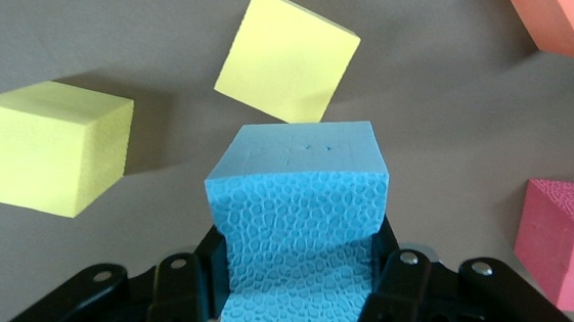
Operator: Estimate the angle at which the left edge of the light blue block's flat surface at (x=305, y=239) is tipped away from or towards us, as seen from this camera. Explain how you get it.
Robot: Normal (right, down, forward): [-0.08, 0.32, -0.94]
Result: 2° away
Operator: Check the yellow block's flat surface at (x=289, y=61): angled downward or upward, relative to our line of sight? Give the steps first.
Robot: Normal (right, down, forward): [-0.08, 0.38, -0.92]
Result: down
